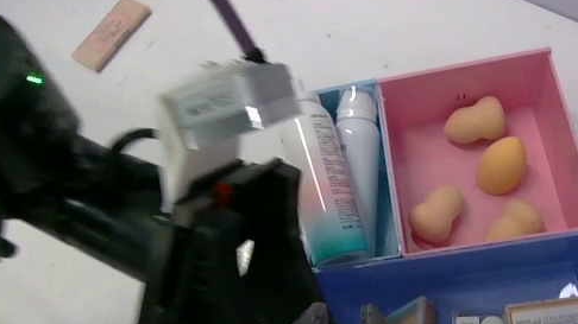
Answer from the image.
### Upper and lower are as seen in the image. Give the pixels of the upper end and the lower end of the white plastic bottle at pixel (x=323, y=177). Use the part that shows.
(x=303, y=87) and (x=341, y=263)

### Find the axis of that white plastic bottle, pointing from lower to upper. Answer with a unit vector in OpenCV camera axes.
(-0.17, -0.91, 0.39)

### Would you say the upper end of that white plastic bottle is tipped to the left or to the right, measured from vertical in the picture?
Left

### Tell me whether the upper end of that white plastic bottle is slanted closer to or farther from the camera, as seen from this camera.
Farther

